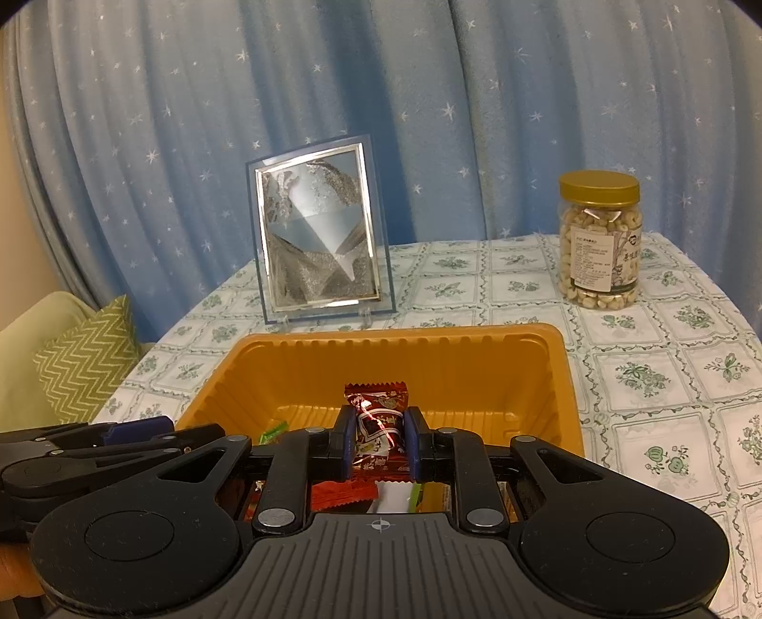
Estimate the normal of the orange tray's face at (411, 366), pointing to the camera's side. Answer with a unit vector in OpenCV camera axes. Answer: [-0.28, 0.35, -0.89]
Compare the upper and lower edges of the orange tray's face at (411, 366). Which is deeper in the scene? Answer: lower
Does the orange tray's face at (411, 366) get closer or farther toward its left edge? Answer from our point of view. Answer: farther
